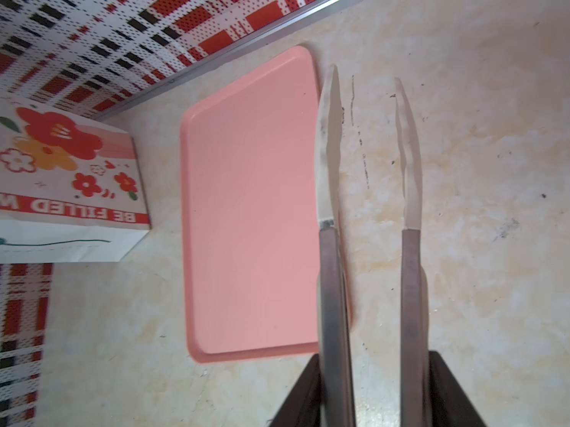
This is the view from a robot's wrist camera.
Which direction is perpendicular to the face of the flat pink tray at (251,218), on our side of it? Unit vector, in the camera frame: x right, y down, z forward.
[-0.64, -0.15, -0.75]
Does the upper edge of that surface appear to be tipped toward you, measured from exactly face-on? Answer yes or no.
No.
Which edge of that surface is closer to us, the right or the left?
Right.
